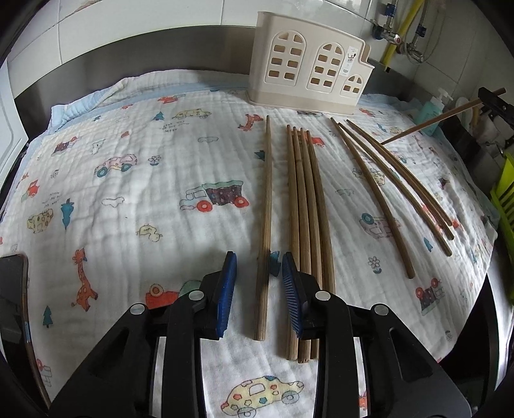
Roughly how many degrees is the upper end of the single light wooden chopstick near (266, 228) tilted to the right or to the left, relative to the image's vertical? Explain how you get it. Ends: upper (270, 115); lower (260, 340)
Result: Right by 2°.
